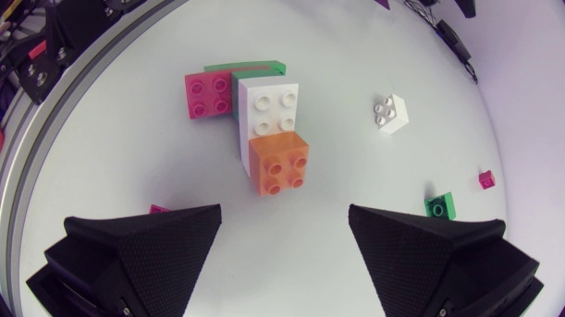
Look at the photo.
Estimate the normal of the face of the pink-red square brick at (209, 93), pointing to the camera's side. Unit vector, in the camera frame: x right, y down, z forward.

[0.44, 0.48, -0.76]

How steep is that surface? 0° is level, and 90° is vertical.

50°

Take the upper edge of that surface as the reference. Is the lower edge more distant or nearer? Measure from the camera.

more distant

